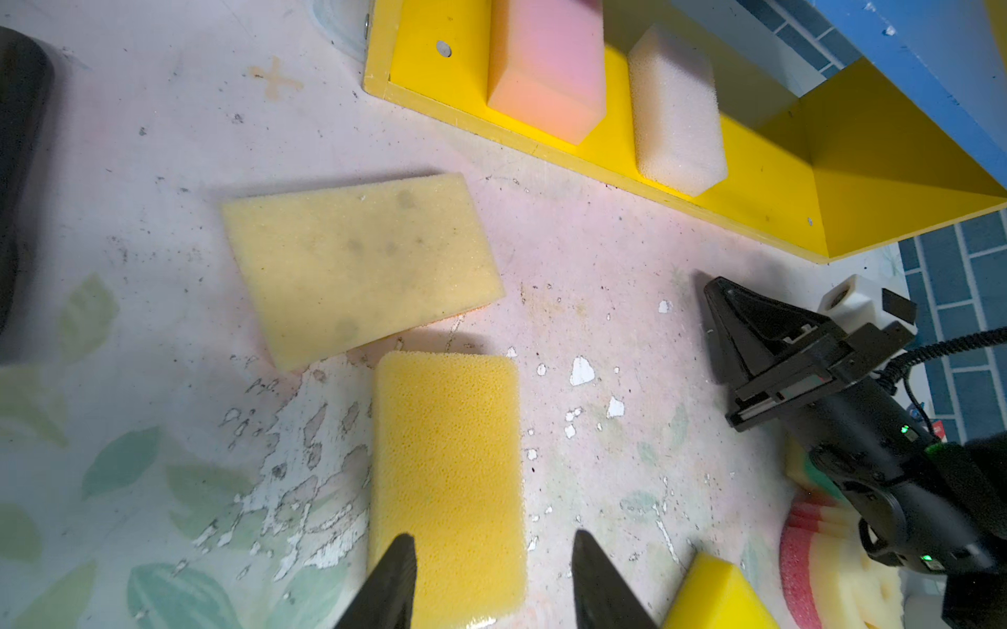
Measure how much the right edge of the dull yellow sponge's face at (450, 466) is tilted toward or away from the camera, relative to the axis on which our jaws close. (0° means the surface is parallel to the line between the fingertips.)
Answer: away by 24°
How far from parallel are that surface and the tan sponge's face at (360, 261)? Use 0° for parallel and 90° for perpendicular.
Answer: 0°
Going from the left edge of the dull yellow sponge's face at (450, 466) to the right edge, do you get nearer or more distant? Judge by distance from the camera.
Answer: more distant
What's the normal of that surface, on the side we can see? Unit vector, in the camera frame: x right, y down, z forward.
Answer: [0.45, -0.24, -0.86]
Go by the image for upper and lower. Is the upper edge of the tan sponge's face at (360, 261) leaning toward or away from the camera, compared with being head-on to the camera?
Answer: away
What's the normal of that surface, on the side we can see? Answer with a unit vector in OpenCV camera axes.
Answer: [0.46, -0.23, -0.86]
